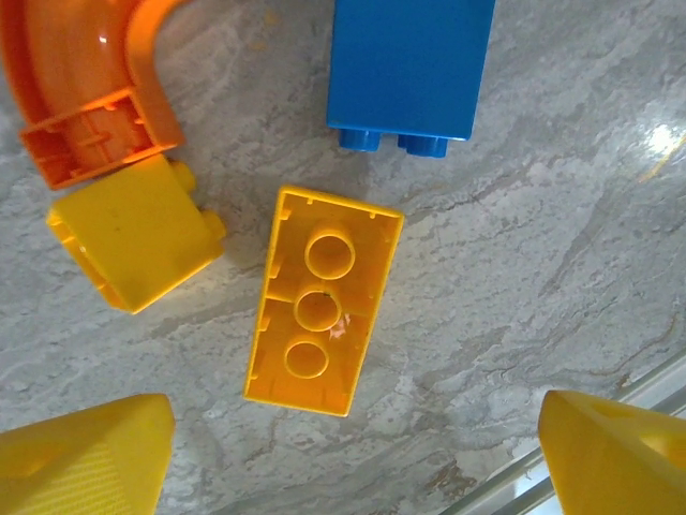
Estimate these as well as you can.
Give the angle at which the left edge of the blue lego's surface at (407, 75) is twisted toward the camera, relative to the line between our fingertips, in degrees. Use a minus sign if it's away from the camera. 2
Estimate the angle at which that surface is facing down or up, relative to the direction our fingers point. 6° up
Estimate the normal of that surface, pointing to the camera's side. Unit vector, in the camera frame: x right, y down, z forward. (0.01, 0.33, -0.95)
